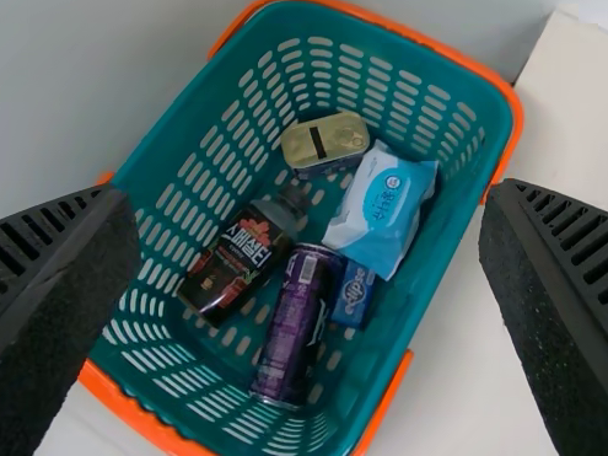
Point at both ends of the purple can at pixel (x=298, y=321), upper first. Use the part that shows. (x=320, y=246) and (x=274, y=404)
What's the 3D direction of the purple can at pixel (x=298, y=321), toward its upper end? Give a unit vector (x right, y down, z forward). x=0.28, y=-0.93, z=0.25
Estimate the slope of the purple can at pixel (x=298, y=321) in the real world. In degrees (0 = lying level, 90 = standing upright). 1°.
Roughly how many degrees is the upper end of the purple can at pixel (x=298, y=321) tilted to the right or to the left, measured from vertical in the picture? 16° right.
